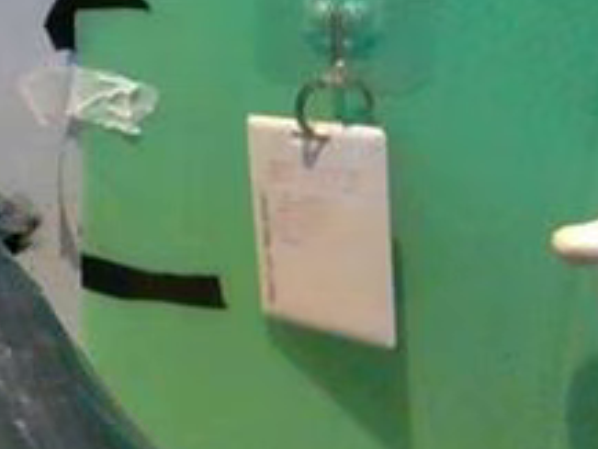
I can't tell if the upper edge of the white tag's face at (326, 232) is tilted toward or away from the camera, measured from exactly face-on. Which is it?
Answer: toward
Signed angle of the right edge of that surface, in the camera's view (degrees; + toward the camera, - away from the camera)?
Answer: 28
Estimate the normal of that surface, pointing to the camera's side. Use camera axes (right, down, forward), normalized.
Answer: [-0.46, 0.37, -0.81]
